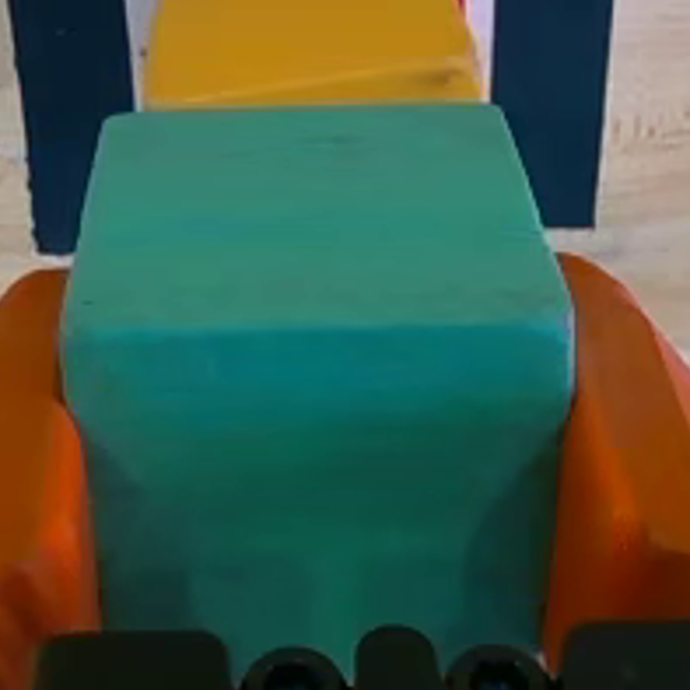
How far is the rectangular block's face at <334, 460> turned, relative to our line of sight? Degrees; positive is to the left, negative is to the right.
-2
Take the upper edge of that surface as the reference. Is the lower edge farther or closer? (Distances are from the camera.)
Farther
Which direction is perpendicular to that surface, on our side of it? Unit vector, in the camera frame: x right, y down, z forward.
[0.03, 0.56, -0.83]
